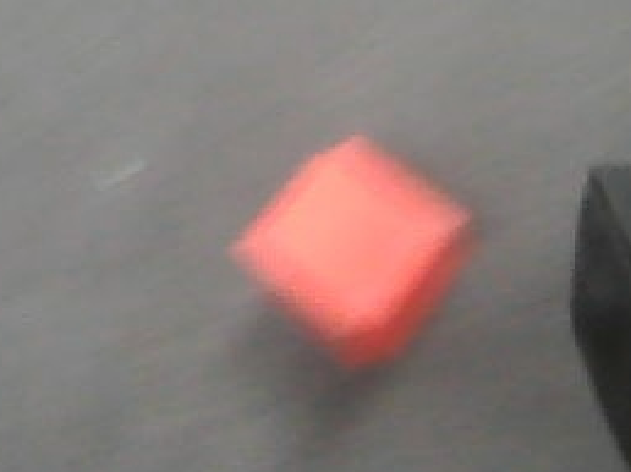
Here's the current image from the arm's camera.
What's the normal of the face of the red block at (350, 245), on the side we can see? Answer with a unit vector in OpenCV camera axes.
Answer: [-0.07, -0.31, -0.95]
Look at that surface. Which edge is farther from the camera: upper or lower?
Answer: The upper edge
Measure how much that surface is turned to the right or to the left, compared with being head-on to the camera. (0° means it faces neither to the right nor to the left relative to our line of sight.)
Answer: 3° to the left
